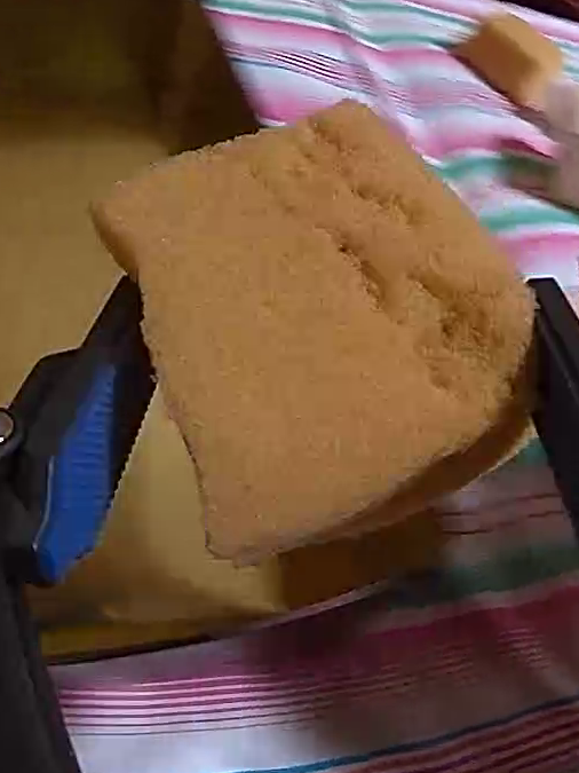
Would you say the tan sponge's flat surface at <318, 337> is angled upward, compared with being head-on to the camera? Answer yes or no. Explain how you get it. Normal (right, down, forward): [0.06, -0.40, -0.91]
Result: Yes
